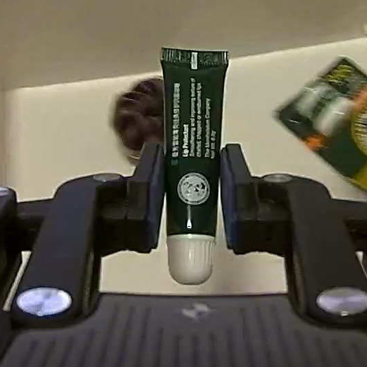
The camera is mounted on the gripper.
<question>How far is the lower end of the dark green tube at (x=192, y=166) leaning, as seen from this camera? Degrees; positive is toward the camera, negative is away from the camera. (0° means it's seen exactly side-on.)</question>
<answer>-3</answer>
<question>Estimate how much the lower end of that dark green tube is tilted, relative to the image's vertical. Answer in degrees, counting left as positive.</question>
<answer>0</answer>
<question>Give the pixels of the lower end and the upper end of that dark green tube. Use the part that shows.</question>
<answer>(x=192, y=284) and (x=193, y=48)</answer>
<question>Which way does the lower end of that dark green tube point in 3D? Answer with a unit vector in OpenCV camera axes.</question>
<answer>(-0.01, 1.00, 0.08)</answer>
